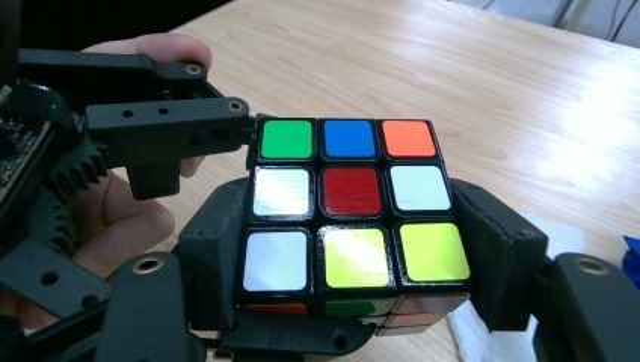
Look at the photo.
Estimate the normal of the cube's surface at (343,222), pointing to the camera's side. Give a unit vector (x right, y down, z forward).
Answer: (0.02, -0.59, -0.81)
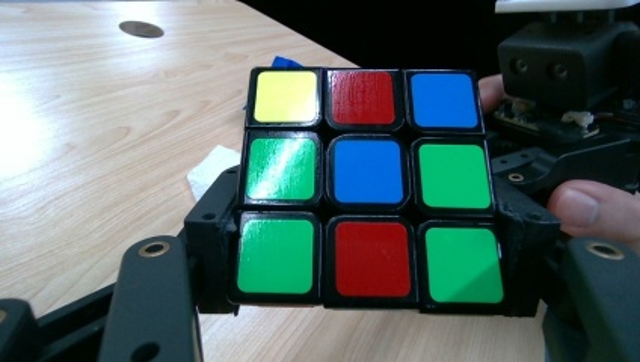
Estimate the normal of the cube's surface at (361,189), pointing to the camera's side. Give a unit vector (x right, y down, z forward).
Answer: (-0.05, -0.30, -0.95)
